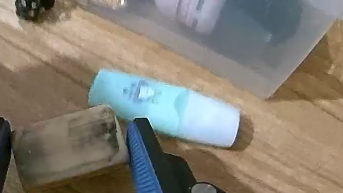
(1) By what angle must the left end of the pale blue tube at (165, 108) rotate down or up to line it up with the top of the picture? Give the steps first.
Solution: Ends: left (92, 80); right (238, 135)
Result: turn it 20 degrees down
